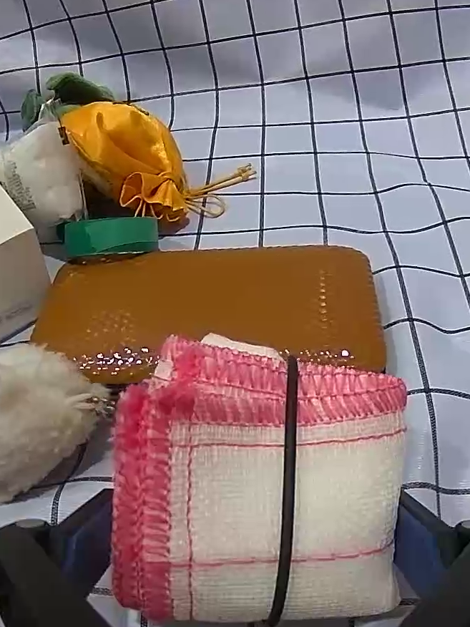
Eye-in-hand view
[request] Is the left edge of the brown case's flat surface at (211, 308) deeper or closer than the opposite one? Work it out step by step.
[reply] Normal (right, down, forward): x=-0.08, y=-0.67, z=-0.74
Result: deeper
